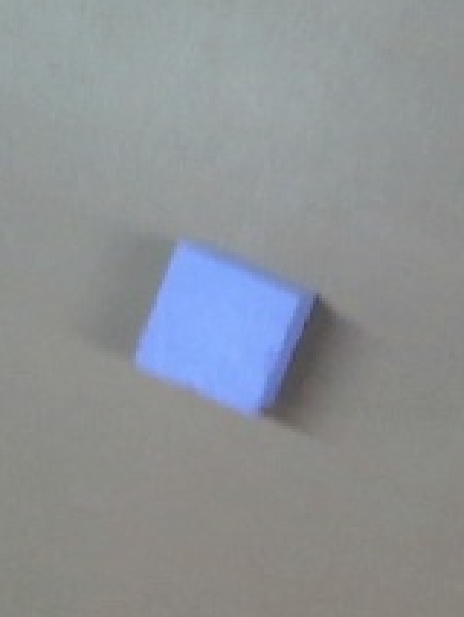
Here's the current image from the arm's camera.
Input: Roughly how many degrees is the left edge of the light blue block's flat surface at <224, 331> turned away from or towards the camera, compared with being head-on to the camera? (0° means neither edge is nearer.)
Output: 12 degrees away
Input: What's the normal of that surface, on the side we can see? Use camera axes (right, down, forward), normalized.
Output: x=-0.20, y=0.02, z=-0.98
